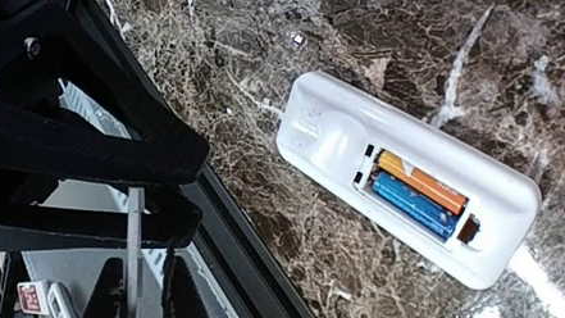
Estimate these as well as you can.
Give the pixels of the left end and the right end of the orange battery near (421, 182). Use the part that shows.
(379, 157) and (463, 207)
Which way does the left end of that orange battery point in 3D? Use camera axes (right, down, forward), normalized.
[-0.70, -0.50, 0.51]
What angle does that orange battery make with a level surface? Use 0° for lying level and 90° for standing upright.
0°.
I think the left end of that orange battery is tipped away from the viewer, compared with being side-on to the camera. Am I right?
Yes.
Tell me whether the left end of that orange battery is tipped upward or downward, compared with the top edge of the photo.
Upward.
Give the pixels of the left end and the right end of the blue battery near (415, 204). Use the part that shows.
(376, 179) and (454, 229)
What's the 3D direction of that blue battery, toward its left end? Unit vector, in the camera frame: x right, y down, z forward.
[-0.68, -0.49, 0.55]
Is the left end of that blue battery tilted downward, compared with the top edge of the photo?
No.
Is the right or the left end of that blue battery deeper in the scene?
The left end.
